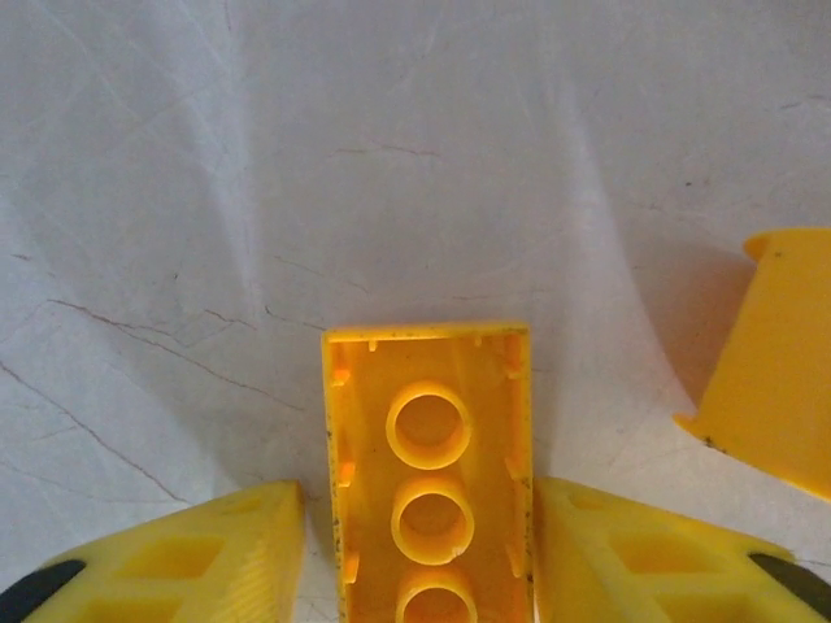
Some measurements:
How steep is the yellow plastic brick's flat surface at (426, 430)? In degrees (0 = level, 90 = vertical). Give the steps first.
Normal (right, down, forward): x=0.01, y=0.08, z=-1.00
Up: x=0.01, y=0.08, z=-1.00
Result: 1°

